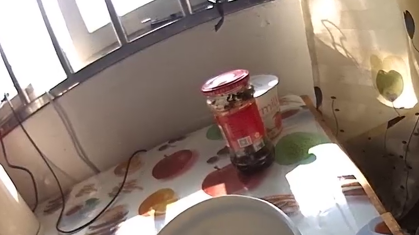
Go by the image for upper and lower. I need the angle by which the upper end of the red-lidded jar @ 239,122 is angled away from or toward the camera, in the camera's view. 23° toward the camera
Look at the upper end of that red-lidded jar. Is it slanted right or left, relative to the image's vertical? left
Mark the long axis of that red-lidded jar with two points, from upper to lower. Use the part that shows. 223,72 and 256,171
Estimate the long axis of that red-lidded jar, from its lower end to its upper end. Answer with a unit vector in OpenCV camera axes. x=-0.34, y=-0.88, z=-0.33
